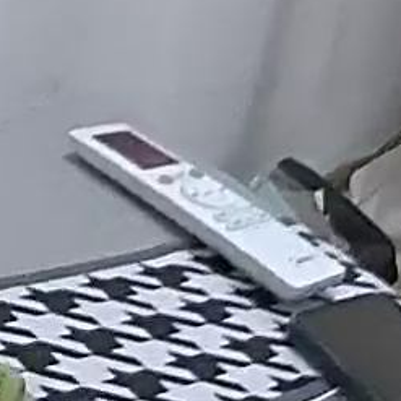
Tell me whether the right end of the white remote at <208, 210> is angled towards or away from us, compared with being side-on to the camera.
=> Towards us
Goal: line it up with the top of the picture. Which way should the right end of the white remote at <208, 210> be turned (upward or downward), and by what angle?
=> Turn it upward by 33°
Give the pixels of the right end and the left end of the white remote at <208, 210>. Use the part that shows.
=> <338, 296> and <75, 126>
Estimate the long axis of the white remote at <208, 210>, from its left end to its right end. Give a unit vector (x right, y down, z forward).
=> x=0.72, y=0.45, z=-0.53
